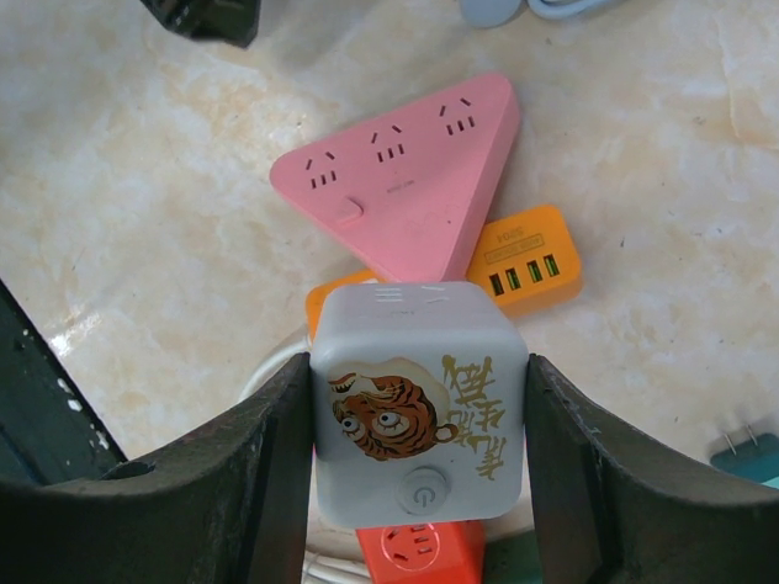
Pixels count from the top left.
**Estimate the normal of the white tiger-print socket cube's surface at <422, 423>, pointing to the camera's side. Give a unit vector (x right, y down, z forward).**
(0.04, 0.28, -0.96)

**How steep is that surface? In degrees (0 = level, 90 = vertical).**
20 deg

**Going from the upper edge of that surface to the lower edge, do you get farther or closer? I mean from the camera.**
farther

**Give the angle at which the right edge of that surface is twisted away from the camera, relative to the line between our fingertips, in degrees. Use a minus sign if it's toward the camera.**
7

